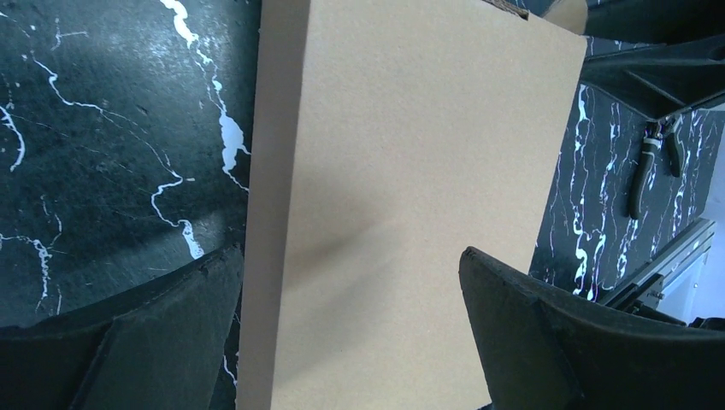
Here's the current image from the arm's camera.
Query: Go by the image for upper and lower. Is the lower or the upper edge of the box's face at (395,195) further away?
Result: the lower edge
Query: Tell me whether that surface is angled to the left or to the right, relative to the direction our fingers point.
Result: to the right
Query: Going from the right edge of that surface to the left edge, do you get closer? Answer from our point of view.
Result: yes
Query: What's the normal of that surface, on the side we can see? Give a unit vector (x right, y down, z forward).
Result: (0.53, 0.26, -0.81)
